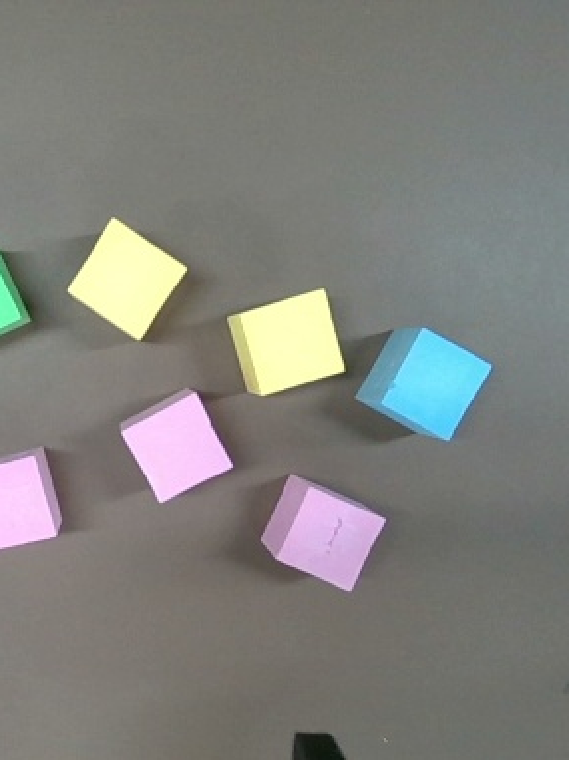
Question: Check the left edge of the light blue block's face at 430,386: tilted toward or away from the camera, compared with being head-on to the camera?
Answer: Toward

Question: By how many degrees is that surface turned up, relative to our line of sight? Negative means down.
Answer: -3

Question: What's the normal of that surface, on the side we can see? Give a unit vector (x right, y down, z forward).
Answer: (0.20, 0.03, -0.98)

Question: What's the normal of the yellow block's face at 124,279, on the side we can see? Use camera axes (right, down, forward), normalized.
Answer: (0.21, 0.04, -0.98)

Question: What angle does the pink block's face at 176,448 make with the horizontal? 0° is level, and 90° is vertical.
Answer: 0°

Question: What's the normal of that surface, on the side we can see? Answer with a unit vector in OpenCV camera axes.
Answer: (0.21, 0.03, -0.98)

